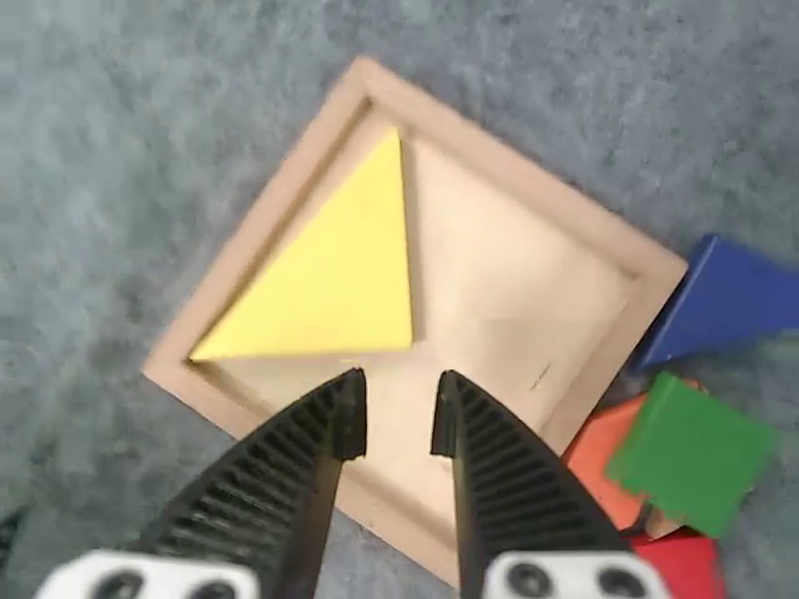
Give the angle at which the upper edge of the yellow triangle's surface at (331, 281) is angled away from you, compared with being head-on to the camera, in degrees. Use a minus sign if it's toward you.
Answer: 3
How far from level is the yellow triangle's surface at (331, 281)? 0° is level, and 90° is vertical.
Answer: 4°
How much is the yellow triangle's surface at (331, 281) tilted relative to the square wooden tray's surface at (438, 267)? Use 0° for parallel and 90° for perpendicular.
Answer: 2°
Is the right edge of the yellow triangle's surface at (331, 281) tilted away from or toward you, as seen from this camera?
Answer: toward
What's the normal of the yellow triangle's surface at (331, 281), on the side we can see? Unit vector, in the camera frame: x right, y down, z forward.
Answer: (-0.11, -0.02, -0.99)
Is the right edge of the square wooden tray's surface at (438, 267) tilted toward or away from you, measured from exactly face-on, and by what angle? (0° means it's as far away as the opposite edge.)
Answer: toward by 1°
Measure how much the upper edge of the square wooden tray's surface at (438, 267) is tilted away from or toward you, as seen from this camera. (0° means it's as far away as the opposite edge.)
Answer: away by 3°
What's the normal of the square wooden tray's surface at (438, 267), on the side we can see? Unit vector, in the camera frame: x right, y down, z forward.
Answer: (-0.08, 0.00, -1.00)
